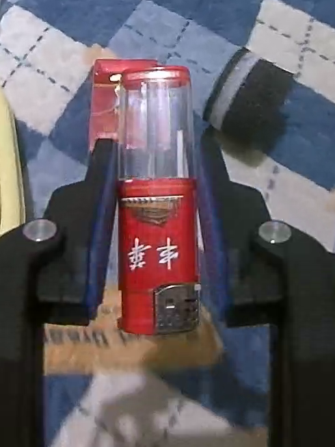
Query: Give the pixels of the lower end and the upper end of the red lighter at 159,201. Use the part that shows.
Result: 164,334 and 154,67
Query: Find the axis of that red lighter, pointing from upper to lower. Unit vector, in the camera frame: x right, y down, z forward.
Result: x=0.04, y=1.00, z=-0.01
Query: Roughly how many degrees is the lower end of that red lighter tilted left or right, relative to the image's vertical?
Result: 2° right.
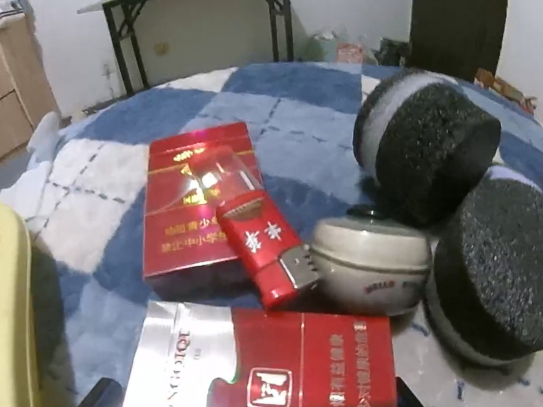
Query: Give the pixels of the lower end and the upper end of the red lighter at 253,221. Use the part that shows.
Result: 298,296 and 207,148
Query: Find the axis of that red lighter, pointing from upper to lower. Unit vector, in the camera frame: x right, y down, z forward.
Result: x=0.45, y=0.65, z=-0.61
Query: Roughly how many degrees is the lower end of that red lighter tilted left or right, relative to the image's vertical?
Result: 32° right.
